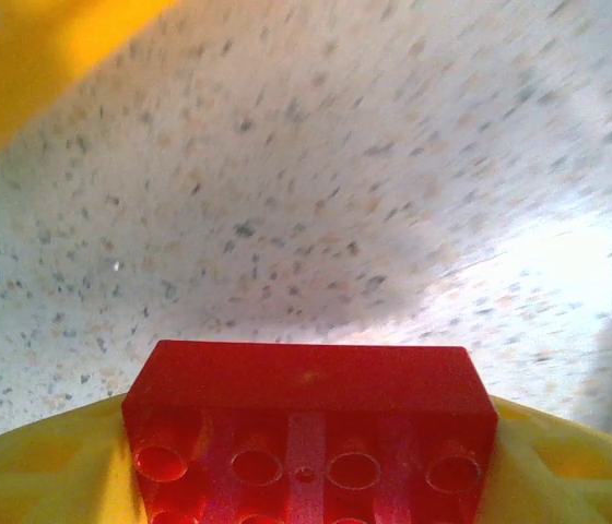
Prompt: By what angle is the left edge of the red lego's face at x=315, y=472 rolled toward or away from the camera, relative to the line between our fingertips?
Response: Away from the camera by 1 deg

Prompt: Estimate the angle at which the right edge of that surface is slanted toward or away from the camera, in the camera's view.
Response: Toward the camera by 1 deg

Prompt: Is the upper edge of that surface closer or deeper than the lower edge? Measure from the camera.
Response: Closer

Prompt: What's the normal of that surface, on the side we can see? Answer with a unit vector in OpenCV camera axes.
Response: x=-0.03, y=0.25, z=-0.97

